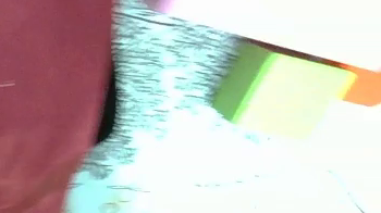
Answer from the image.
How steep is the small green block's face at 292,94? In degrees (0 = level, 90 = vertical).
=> 8°
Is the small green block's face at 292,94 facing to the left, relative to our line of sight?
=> no
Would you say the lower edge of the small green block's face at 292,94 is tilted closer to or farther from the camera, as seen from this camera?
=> farther
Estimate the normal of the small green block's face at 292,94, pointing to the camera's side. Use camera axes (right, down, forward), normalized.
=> (0.22, 0.31, -0.93)
